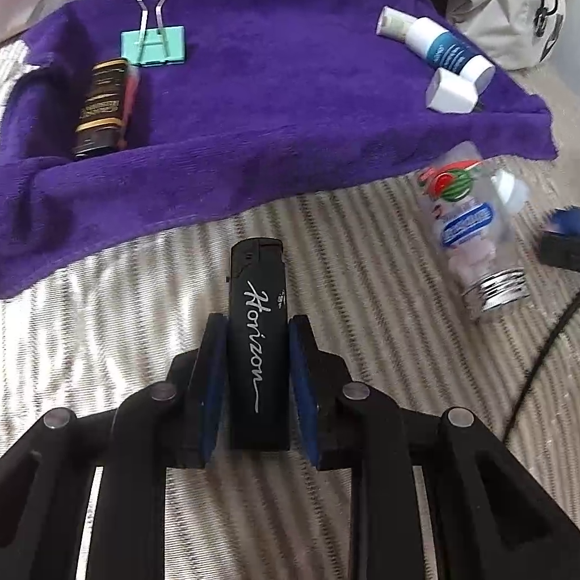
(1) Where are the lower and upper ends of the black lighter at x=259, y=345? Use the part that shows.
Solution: x=257, y=452 and x=261, y=238
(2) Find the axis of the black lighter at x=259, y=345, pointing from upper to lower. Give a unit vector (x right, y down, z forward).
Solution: [0.03, 0.93, -0.37]
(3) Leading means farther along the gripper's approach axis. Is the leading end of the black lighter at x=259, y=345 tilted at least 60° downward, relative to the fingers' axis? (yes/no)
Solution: no
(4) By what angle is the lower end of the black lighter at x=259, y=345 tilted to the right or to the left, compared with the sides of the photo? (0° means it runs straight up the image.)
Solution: left by 1°
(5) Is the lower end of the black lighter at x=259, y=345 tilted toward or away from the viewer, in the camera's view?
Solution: toward
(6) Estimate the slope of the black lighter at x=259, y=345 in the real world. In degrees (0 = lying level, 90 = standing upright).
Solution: 0°
